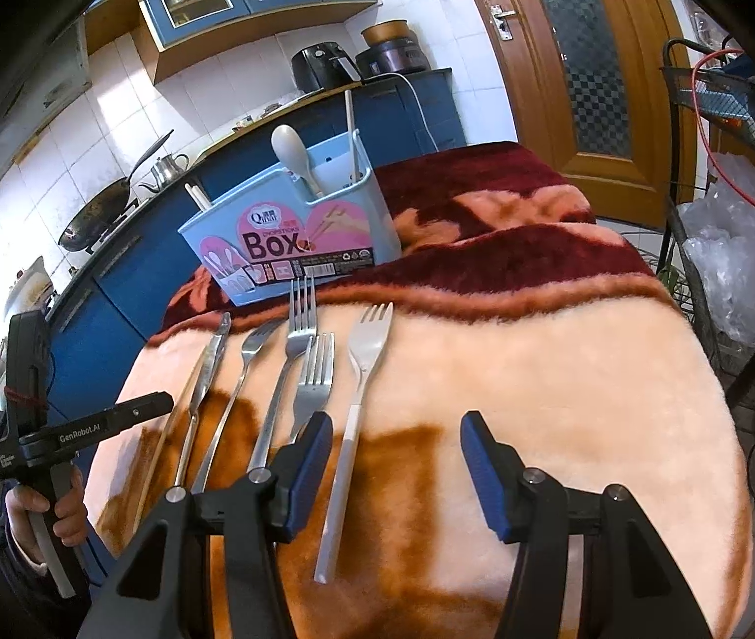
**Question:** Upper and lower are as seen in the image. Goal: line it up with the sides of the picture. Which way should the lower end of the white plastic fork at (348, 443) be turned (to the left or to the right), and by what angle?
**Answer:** Turn it 10 degrees right

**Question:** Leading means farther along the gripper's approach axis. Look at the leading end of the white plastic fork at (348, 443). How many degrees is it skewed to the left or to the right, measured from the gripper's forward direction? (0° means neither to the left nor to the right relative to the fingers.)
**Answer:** 7 degrees right

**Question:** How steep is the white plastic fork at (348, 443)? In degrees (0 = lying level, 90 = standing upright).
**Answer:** 1 degree

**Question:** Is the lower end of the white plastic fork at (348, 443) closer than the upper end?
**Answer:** Yes

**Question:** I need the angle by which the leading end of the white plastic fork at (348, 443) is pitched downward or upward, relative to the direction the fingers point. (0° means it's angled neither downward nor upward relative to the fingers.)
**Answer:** 34 degrees up

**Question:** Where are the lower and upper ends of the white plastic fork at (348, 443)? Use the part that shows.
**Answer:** (325, 584) and (377, 300)

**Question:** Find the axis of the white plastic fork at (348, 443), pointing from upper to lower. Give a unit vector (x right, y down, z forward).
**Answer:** (-0.14, 0.70, -0.70)

